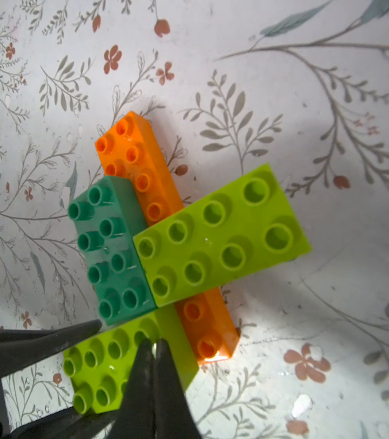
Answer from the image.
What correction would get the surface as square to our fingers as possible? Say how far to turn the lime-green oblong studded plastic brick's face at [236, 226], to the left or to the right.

turn it to the right by 31 degrees

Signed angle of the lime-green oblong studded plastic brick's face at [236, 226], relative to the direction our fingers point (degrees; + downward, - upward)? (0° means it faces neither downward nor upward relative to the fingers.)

-21

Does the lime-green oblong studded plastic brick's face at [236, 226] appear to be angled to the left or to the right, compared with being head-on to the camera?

to the left

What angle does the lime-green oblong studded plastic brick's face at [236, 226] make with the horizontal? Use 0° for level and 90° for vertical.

4 degrees

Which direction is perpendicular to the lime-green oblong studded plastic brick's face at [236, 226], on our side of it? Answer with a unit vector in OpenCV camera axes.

(-0.34, 0.09, -0.94)

